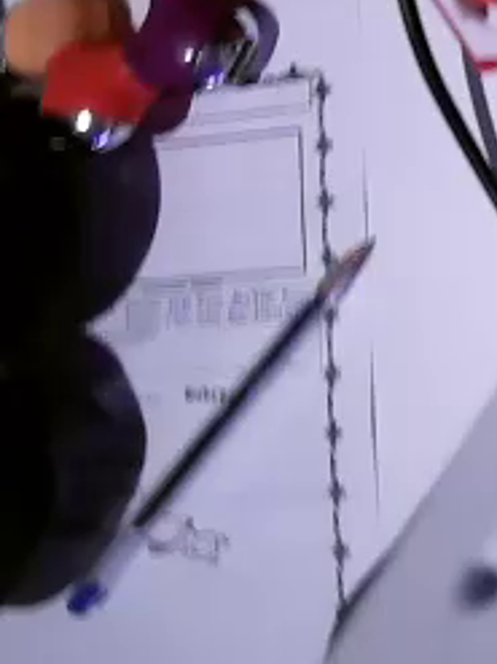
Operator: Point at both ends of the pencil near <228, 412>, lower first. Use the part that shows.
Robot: <72, 613> and <368, 241>
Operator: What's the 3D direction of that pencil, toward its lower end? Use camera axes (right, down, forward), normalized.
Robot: [-0.46, 0.67, 0.59]
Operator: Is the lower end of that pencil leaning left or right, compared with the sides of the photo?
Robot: Left.
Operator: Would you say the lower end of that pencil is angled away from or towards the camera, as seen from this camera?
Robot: Away.
